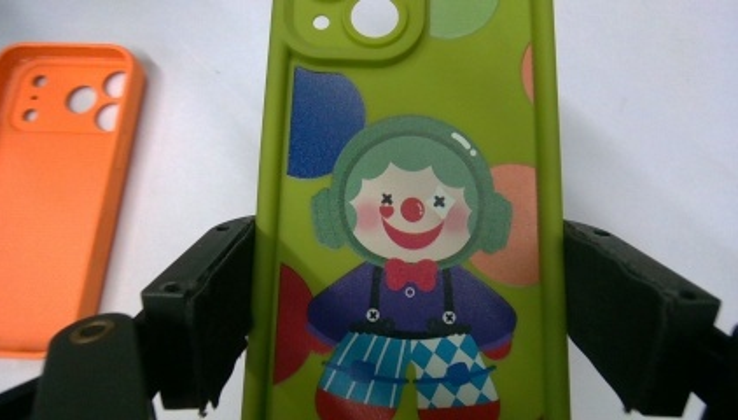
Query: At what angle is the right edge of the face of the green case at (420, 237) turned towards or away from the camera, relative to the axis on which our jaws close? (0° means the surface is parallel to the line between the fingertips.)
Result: 1 degree towards the camera
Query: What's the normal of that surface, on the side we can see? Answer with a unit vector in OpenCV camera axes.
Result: (0.00, -0.15, -0.99)
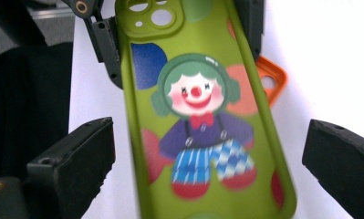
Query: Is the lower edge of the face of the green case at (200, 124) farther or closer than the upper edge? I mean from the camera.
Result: closer
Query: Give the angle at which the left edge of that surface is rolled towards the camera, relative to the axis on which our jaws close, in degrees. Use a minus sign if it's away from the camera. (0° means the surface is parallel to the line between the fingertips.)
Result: 4
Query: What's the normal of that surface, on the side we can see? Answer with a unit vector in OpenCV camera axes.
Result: (0.04, -0.31, -0.95)
